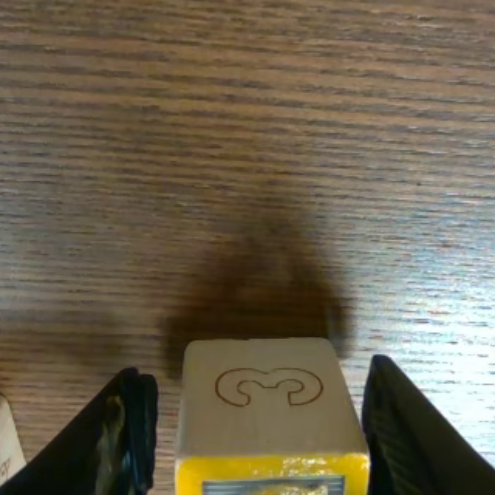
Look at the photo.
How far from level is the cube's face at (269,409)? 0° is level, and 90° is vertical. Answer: 88 deg.
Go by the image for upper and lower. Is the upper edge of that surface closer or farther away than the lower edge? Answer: Farther away.
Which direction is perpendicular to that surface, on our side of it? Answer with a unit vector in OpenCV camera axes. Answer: x=0.01, y=-0.90, z=-0.43
